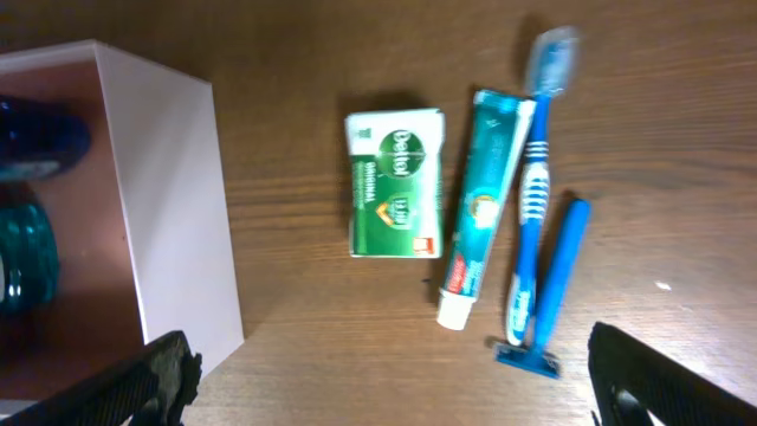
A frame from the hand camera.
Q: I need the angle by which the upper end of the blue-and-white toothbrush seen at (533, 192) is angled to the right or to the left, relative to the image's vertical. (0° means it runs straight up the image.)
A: Right by 6 degrees.
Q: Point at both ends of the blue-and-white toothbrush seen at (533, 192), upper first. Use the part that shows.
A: (551, 28) and (515, 345)
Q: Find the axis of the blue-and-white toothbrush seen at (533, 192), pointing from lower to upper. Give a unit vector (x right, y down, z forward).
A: [0.06, -0.99, -0.13]
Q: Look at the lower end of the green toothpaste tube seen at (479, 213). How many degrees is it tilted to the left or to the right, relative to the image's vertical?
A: Left by 14 degrees.
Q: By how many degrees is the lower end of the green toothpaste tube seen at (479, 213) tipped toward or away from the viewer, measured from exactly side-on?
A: 0 degrees.
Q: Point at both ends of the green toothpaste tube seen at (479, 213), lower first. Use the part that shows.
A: (450, 328) and (509, 93)
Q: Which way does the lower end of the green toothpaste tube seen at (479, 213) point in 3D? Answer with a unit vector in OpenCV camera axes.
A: [-0.23, 0.97, 0.05]
